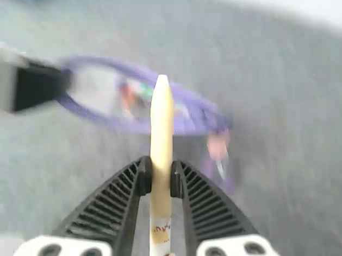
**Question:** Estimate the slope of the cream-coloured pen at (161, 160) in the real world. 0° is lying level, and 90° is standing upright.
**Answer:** 39°

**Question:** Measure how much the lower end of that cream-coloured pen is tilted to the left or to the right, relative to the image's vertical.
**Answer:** To the left by 2°

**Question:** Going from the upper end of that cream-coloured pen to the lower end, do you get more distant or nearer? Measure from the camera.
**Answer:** More distant

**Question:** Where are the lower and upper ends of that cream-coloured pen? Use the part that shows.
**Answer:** (159, 255) and (164, 75)

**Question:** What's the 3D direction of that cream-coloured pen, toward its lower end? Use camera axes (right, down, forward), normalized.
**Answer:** x=-0.03, y=0.98, z=0.17

